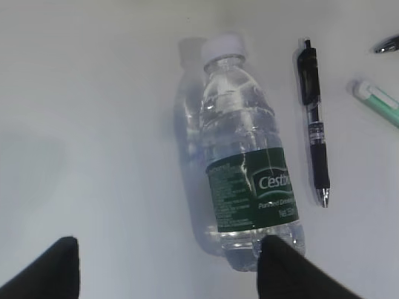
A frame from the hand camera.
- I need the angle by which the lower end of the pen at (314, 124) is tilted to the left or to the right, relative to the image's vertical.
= right by 7°
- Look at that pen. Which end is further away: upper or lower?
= upper
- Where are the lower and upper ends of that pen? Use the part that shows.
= (325, 207) and (303, 39)
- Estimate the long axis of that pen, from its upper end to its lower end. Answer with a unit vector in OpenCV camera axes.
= x=0.09, y=0.98, z=-0.15
